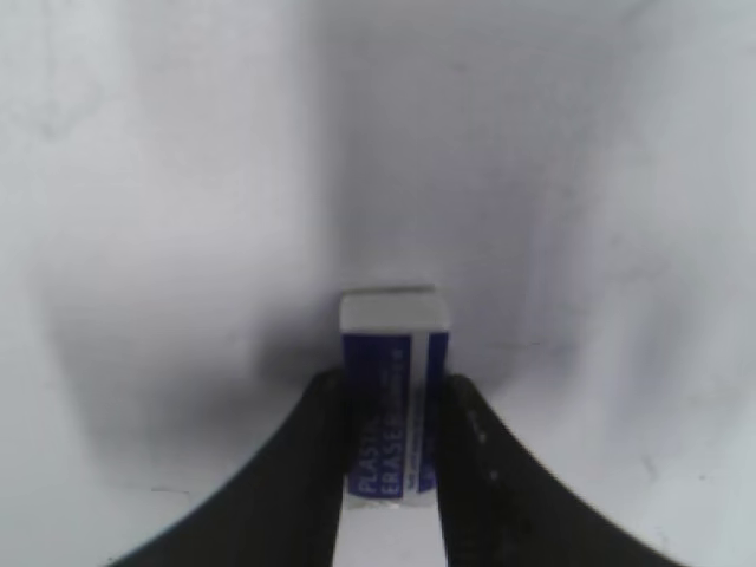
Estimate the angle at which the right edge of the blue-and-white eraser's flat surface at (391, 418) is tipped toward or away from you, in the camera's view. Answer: 2° away
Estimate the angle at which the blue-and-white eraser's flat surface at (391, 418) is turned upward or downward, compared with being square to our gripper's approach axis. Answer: 3° down
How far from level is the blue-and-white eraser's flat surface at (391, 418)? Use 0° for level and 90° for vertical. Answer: 8°
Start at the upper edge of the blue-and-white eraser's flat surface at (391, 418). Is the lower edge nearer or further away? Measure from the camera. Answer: Further away
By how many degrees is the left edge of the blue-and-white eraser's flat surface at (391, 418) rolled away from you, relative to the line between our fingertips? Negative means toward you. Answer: -1
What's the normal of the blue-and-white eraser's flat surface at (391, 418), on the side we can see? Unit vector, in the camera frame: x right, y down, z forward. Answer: (0.01, 0.45, -0.89)
